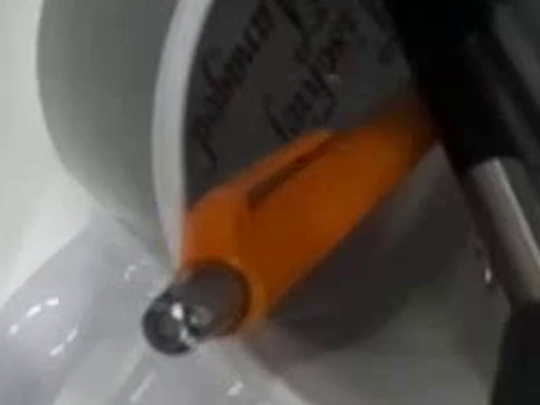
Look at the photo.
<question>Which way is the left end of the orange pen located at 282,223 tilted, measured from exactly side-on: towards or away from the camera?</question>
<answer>towards the camera</answer>
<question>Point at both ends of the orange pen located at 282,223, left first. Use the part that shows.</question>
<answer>147,339 and 424,101</answer>
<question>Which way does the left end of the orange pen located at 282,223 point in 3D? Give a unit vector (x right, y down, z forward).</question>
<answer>x=-0.36, y=0.31, z=-0.88</answer>
